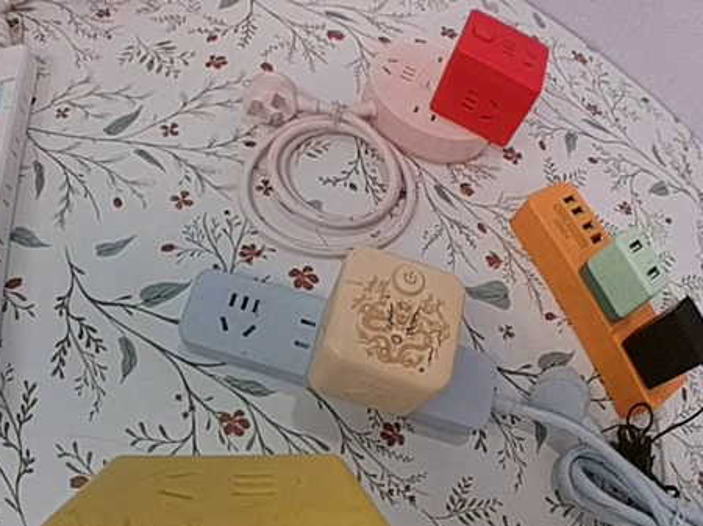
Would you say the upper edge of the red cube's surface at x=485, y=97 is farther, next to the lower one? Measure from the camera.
no
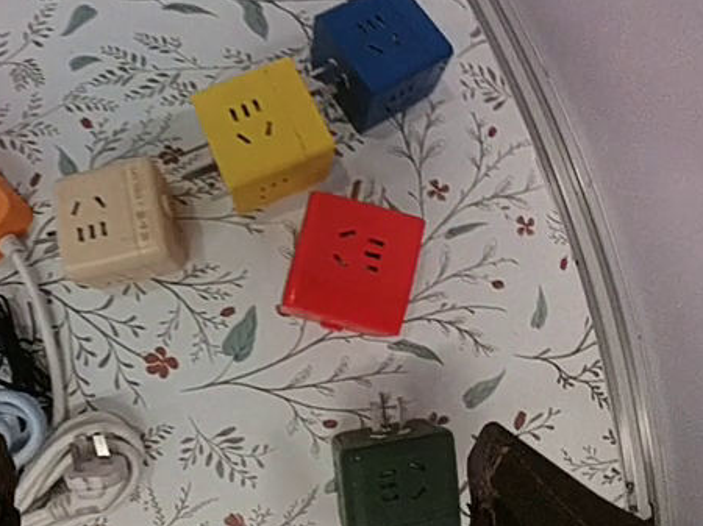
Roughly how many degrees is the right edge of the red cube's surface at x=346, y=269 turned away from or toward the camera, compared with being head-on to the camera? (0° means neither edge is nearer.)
away from the camera by 8°
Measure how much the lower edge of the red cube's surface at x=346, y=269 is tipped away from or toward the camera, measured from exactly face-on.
toward the camera by 8°
